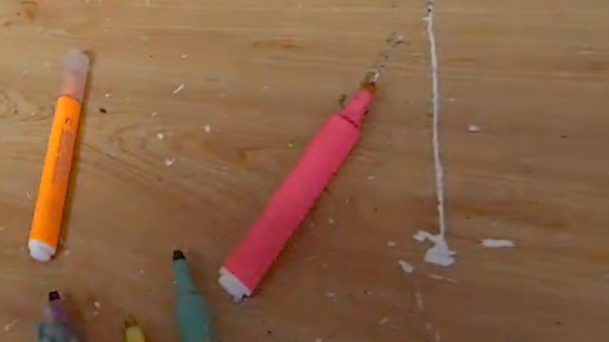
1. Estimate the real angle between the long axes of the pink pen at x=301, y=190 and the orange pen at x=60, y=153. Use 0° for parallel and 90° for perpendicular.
33°
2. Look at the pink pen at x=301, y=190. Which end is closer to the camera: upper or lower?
The lower end
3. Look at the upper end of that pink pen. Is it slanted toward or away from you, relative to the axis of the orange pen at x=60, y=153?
Toward me
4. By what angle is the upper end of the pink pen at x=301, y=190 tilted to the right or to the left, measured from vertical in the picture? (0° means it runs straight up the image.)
35° to the right
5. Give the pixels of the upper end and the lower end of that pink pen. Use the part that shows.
x=376, y=84 and x=228, y=293
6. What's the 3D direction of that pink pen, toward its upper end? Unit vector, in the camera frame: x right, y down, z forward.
[0.55, -0.77, 0.32]
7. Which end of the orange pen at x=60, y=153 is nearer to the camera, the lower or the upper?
The lower end
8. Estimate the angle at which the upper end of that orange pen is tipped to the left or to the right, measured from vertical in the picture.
11° to the right
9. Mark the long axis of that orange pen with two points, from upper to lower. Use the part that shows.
x=79, y=50 and x=40, y=261
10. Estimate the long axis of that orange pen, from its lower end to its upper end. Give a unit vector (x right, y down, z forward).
[0.03, -0.84, 0.53]
